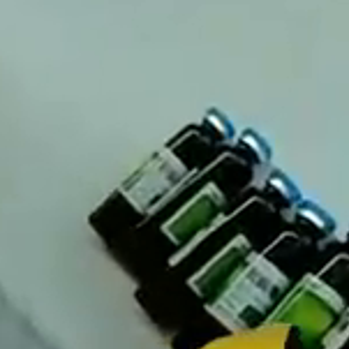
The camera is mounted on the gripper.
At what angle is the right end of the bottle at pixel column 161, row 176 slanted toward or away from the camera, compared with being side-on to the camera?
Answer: 3° away.
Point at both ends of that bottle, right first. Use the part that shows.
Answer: column 226, row 118 and column 97, row 234
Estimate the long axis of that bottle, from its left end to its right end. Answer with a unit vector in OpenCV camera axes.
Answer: [0.74, -0.66, 0.08]
